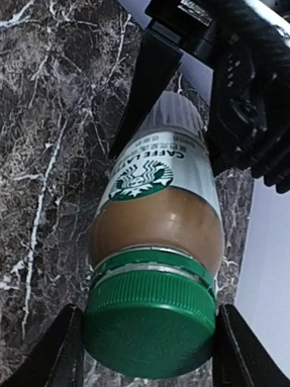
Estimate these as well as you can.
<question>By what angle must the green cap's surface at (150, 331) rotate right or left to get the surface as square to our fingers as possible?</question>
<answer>turn it 4° right</answer>
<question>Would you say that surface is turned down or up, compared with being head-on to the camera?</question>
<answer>down</answer>
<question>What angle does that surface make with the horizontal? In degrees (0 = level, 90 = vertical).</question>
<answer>59°</answer>
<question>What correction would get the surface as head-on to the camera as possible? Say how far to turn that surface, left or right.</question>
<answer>turn it 6° right</answer>
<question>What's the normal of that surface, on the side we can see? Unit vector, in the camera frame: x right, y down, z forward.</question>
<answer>x=-0.08, y=0.39, z=-0.92</answer>
